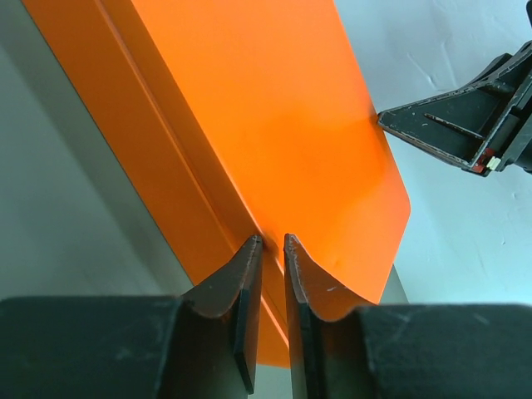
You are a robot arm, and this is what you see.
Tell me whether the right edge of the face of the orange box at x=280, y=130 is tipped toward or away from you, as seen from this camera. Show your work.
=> Normal (right, down, forward): (0.74, -0.20, -0.64)
Result: away
